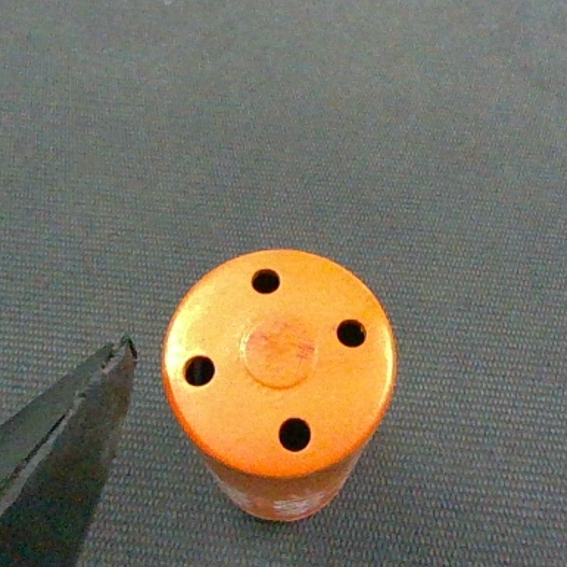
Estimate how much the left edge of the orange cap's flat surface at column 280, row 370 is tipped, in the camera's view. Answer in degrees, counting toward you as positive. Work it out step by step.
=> Normal (right, down, forward): (0.05, -0.48, -0.88)
Result: 3
